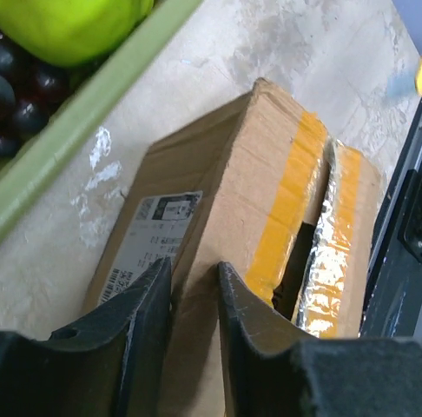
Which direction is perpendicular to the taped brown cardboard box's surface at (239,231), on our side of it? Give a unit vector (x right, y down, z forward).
(0.52, -0.14, -0.84)

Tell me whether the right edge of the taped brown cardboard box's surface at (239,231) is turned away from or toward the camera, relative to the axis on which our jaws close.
away

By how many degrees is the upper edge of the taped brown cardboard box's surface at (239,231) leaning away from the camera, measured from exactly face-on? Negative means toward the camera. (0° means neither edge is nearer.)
6

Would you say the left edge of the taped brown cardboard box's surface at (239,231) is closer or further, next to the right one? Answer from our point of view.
closer

